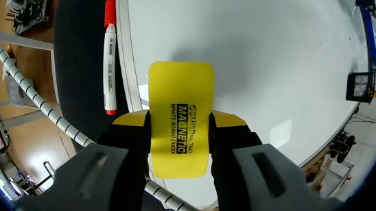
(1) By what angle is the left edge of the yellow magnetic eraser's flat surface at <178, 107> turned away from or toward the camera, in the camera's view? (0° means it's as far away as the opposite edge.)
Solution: 2° toward
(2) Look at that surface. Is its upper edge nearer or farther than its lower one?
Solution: nearer
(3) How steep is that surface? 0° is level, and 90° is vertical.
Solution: 6°
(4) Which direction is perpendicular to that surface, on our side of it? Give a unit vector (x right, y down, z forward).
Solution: x=0.11, y=0.17, z=-0.98
